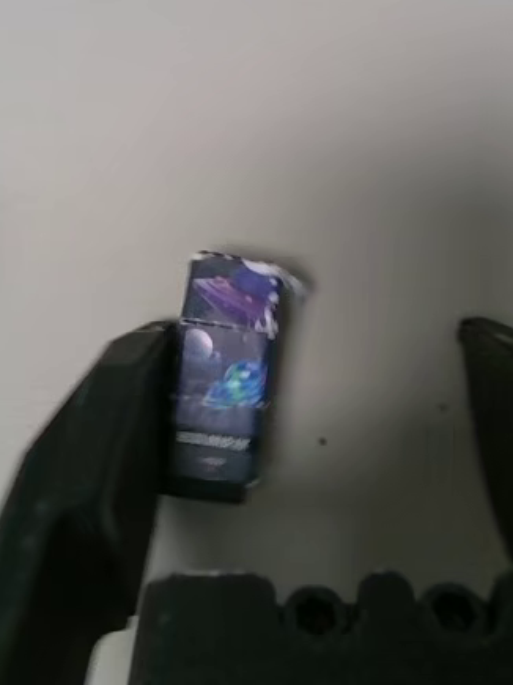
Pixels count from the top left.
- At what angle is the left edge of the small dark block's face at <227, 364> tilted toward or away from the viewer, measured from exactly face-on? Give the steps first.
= Normal (right, down, forward): x=0.01, y=-0.08, z=-1.00
Result: away by 2 degrees
